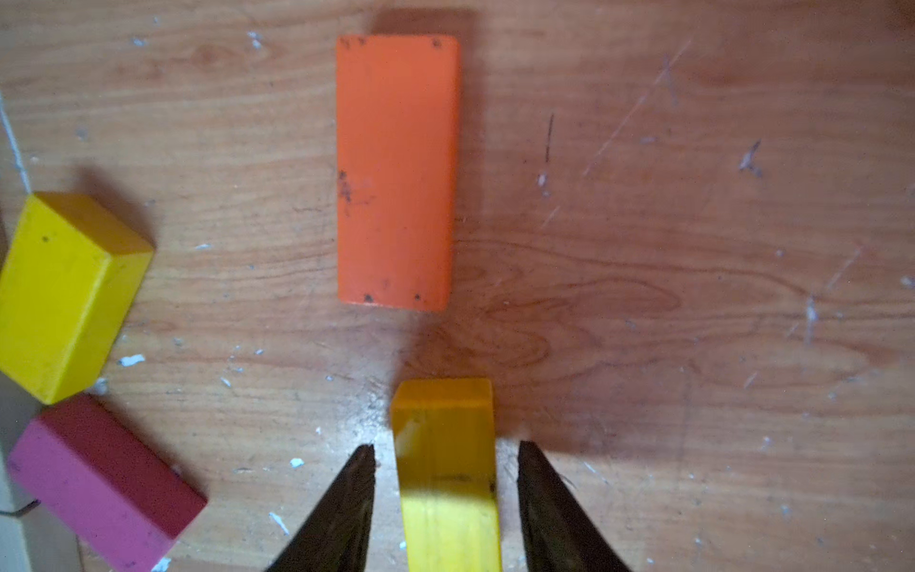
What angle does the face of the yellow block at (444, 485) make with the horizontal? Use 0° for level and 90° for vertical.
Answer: 4°
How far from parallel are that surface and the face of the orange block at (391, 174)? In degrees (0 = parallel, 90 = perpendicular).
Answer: 3°
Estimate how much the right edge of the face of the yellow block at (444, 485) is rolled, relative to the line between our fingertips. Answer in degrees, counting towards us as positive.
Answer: 5
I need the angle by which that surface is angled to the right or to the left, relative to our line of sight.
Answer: left by 8°
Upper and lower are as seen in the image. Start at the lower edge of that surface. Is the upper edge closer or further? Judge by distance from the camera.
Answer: closer
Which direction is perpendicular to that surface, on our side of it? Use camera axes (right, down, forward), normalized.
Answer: (-0.06, 0.15, -0.99)
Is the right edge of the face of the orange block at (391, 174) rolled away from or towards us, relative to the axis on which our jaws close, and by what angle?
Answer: towards by 4°
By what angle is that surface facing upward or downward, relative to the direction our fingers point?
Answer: up by 16°
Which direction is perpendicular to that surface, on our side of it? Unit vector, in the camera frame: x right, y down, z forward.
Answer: (-0.04, 0.19, -0.98)
